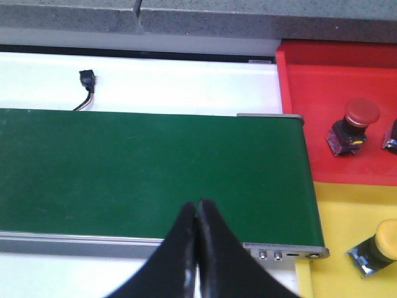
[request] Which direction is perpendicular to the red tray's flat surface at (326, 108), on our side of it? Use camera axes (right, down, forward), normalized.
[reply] (0.00, -0.54, -0.84)
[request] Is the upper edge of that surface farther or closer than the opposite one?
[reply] Farther.
